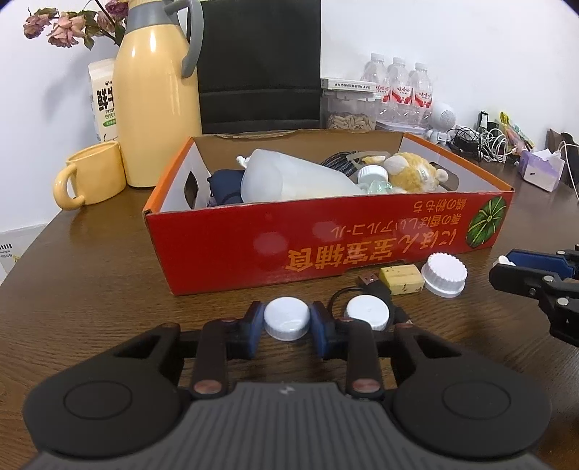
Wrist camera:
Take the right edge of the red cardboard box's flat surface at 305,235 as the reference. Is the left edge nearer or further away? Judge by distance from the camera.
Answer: Nearer.
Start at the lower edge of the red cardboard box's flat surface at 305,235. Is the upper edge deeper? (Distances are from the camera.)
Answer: No.
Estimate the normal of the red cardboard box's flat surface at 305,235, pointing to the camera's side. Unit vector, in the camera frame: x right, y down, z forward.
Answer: (0.20, 0.59, -0.78)
